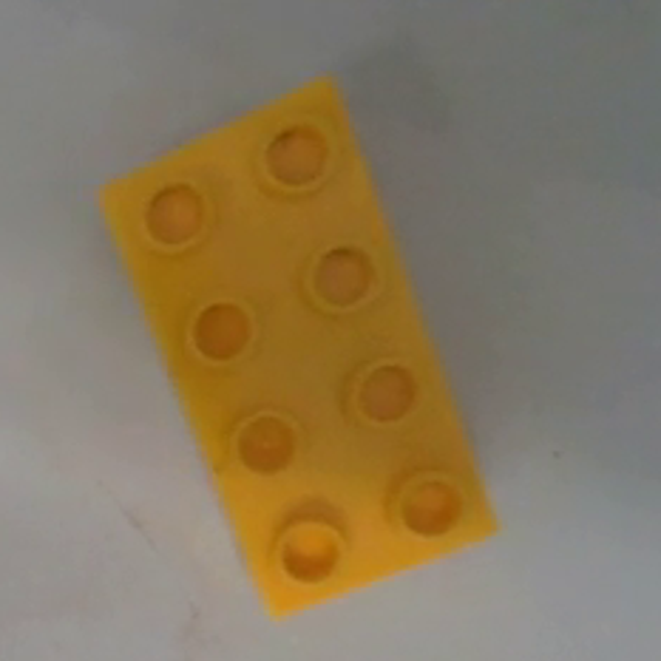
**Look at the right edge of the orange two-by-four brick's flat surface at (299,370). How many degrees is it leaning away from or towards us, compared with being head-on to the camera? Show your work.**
Normal (right, down, forward): [0.15, -0.01, -0.99]
Result: 7 deg away

